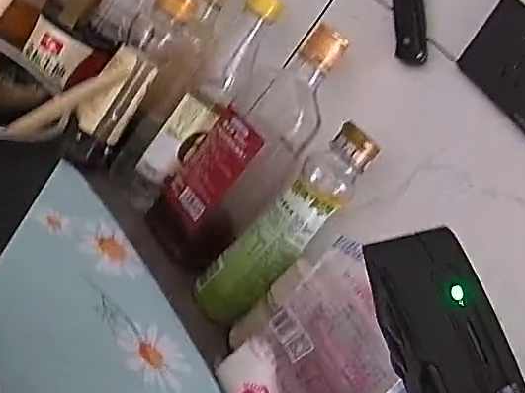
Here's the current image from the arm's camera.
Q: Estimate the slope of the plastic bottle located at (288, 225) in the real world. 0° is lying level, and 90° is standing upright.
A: 82 degrees.
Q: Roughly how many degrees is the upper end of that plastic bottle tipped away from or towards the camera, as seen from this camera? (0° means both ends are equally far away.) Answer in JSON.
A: {"direction": "towards", "degrees": 6}
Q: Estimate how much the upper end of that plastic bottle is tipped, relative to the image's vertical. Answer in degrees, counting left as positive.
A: -40
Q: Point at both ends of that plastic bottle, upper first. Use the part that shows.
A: (363, 132) and (208, 317)
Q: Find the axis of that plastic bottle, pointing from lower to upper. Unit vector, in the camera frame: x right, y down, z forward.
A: x=0.65, y=-0.76, z=-0.09
